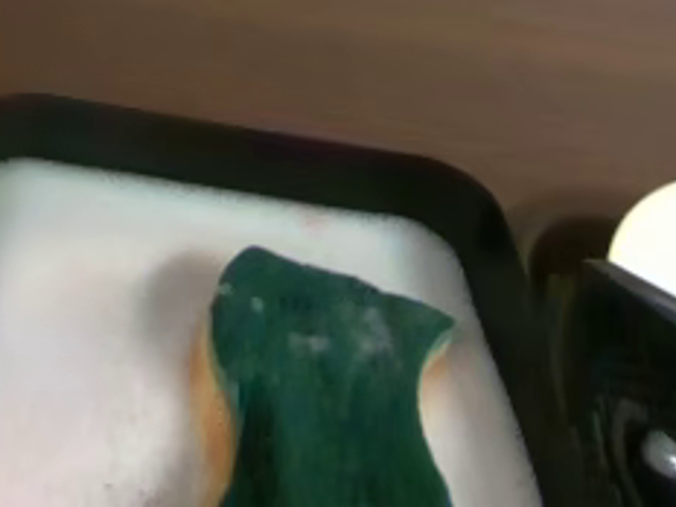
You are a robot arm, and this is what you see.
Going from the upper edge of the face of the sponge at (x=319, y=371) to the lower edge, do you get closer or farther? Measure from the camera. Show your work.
Normal (right, down, forward): (0.28, -0.69, -0.67)
Result: closer
